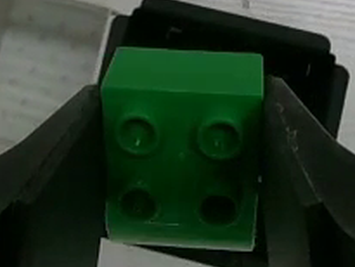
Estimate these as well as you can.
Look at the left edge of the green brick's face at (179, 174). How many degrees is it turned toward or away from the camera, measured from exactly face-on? 3° away from the camera
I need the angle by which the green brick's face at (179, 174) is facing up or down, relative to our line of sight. 28° down
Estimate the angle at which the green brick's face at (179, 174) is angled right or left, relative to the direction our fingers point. 0°
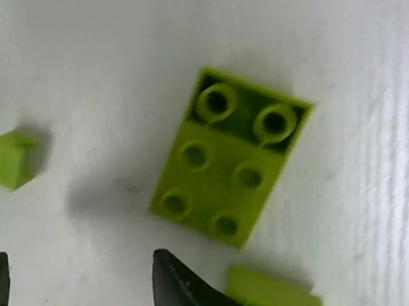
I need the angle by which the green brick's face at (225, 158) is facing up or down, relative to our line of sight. 12° down
